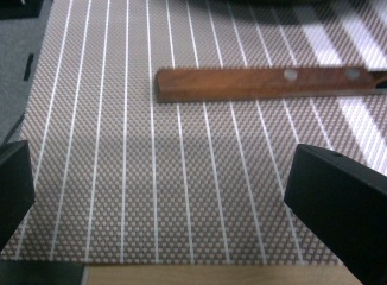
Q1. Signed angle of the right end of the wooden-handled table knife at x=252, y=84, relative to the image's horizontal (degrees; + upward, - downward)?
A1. 2

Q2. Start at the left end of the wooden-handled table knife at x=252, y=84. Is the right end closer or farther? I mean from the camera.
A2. Farther.

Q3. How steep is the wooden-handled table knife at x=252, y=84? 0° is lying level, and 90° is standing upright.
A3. 2 deg.

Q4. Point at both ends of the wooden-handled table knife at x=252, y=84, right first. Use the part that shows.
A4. x=386, y=79 and x=156, y=87

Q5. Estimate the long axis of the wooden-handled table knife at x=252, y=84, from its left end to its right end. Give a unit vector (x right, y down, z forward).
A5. (0.98, -0.03, 0.21)

